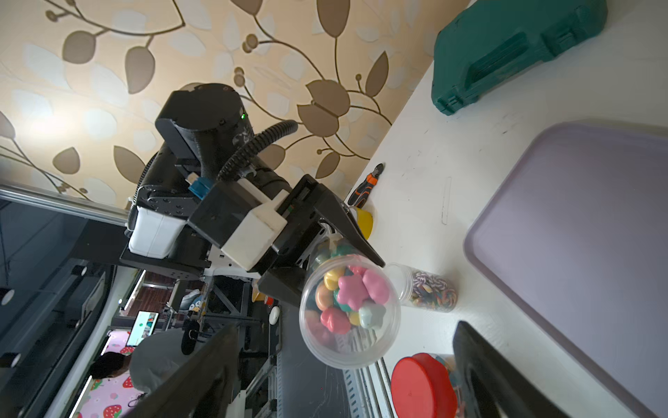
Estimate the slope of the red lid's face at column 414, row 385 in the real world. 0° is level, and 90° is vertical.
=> 2 degrees.
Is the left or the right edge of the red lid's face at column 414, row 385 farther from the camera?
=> The left edge.
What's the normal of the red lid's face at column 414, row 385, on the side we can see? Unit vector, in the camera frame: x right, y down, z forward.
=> (-0.83, -0.30, -0.47)
